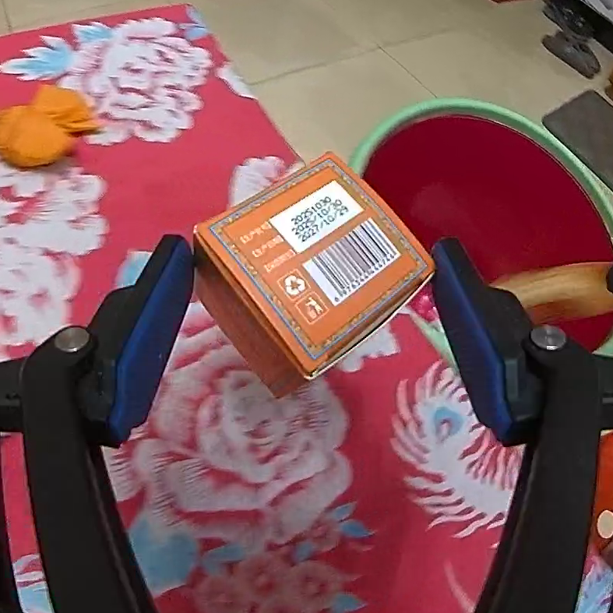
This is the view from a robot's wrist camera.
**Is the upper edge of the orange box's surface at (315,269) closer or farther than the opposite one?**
Farther

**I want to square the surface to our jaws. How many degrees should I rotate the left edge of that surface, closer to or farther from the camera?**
Turn it 10° farther from the camera

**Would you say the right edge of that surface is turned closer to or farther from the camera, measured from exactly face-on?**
Farther from the camera

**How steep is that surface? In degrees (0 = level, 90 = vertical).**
9°

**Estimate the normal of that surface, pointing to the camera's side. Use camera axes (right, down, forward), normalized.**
(0.16, -0.28, -0.95)

